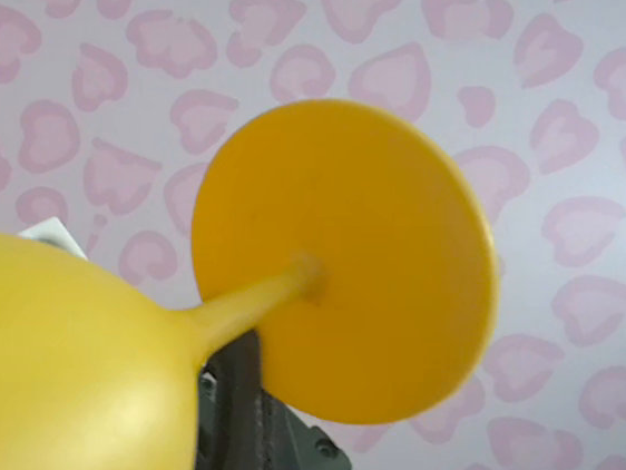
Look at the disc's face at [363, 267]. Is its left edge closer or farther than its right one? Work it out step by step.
Normal (right, down, forward): (-0.40, 0.09, -0.91)
Result: farther
